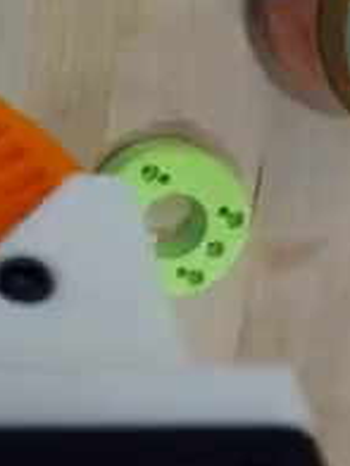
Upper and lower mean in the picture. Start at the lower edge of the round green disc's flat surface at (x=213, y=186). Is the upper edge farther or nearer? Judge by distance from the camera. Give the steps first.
Normal (right, down, forward): (0.40, 0.40, -0.82)
Result: nearer

